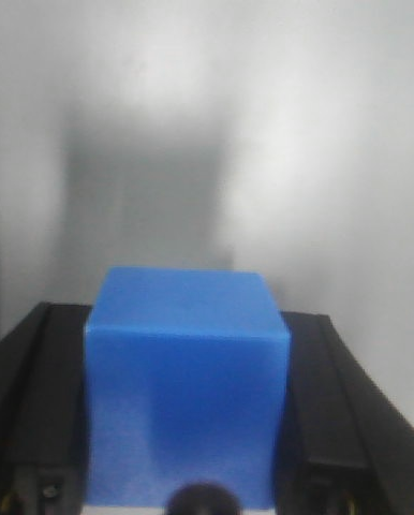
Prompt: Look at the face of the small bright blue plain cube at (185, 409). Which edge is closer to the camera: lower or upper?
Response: The upper edge

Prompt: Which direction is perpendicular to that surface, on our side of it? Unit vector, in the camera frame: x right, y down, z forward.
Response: x=0.03, y=0.30, z=-0.95

